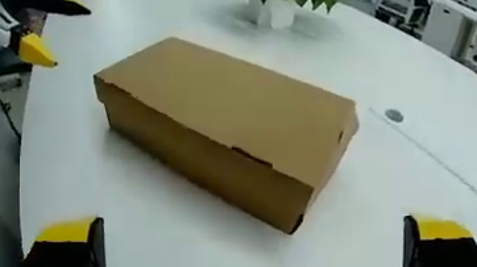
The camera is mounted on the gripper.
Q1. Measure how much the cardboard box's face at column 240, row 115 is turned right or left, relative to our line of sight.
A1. 7 degrees right

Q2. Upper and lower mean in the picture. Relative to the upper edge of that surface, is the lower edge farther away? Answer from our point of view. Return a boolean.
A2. false

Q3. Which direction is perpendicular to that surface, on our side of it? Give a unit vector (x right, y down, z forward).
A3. (0.07, -0.74, -0.67)

